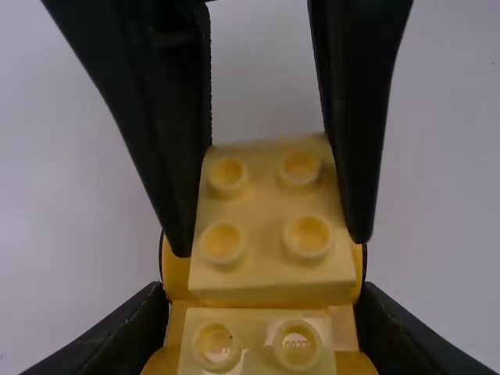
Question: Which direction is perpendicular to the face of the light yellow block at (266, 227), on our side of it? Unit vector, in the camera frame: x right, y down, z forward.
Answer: x=-0.19, y=-0.42, z=-0.89

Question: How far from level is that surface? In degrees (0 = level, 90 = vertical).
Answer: 11 deg

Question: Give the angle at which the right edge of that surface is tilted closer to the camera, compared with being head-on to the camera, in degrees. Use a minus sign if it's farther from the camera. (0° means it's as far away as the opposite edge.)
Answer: 8

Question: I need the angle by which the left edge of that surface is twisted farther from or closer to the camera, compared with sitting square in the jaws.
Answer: 9 deg farther

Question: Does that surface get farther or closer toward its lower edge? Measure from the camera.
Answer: Closer

